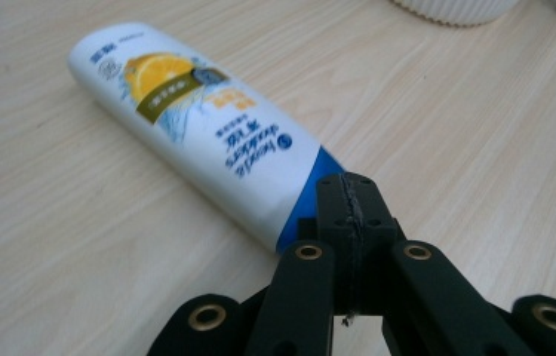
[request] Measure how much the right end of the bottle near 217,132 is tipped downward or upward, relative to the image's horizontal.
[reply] 39° downward
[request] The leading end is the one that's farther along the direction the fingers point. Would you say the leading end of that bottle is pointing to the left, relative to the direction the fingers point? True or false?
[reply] true
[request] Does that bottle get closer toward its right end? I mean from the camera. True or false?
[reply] true
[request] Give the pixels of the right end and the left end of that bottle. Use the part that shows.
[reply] 316,211 and 90,29
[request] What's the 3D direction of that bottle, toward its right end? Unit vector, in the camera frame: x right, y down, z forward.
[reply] (0.74, 0.59, -0.32)
